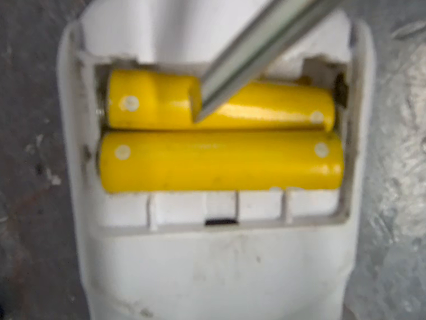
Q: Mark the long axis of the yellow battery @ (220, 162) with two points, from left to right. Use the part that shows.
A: (98, 162) and (343, 161)
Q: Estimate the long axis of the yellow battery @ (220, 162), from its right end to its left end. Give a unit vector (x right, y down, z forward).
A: [-1.00, 0.01, -0.03]
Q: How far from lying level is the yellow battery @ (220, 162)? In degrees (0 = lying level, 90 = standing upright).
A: 5 deg
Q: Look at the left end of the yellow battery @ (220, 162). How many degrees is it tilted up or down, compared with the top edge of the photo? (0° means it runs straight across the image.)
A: 0 deg
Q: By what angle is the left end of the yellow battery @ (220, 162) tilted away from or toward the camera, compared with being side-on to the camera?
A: toward by 3 deg
